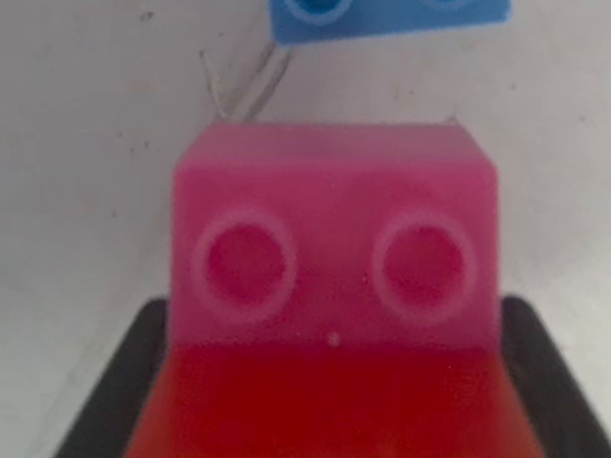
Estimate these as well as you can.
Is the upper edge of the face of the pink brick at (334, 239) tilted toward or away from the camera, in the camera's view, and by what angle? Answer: Toward the camera by 17°.
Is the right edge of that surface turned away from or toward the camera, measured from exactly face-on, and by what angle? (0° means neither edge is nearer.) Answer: Away from the camera by 2°.
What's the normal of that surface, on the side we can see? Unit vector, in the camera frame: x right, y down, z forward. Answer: (0.00, 0.27, -0.96)
